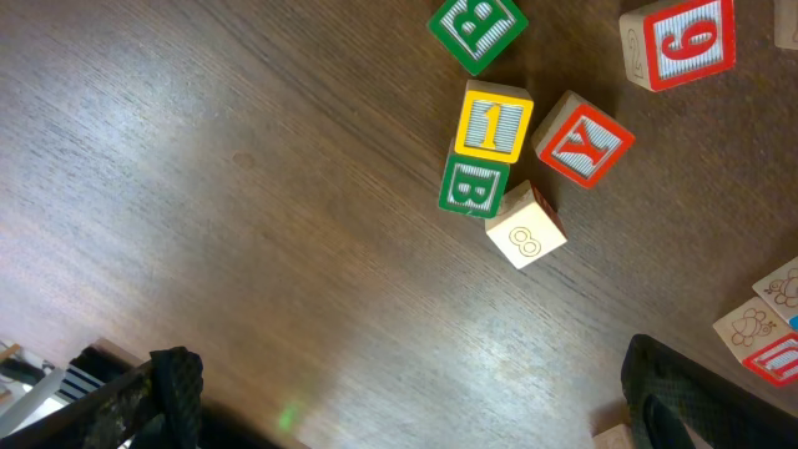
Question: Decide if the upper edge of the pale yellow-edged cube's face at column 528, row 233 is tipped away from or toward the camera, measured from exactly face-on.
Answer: toward

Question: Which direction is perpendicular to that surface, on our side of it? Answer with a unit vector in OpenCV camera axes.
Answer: x=-0.19, y=0.45, z=-0.87

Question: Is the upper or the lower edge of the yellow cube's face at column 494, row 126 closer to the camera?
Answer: upper

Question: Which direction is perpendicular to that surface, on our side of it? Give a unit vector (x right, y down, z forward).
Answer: x=-0.16, y=0.46, z=-0.87

